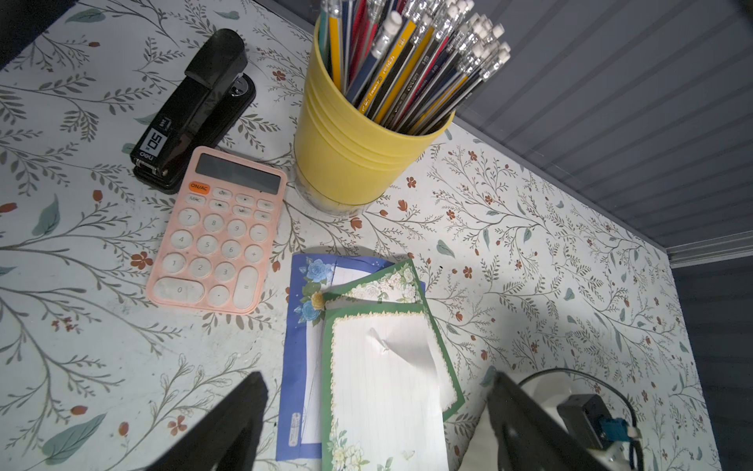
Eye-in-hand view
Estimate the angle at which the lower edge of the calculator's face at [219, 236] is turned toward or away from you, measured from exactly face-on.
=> Toward me by 14°
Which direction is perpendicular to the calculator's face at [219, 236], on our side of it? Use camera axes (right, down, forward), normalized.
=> x=0.41, y=-0.24, z=-0.88
